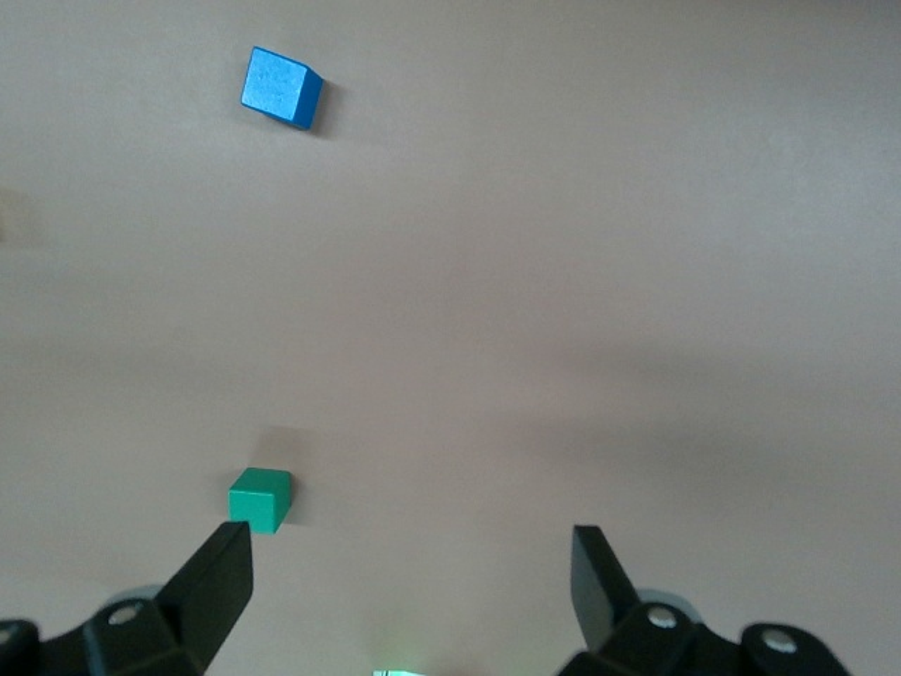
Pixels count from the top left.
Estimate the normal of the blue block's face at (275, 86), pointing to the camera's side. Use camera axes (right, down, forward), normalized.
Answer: x=-0.03, y=0.21, z=-0.98
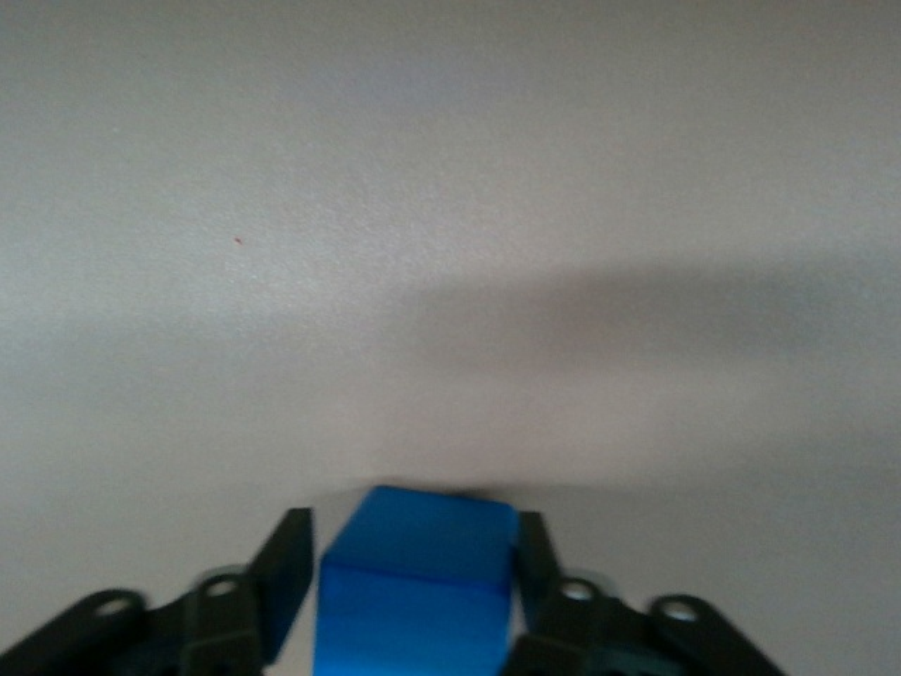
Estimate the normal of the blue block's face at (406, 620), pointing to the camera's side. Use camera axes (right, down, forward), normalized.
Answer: x=-0.12, y=0.06, z=-0.99
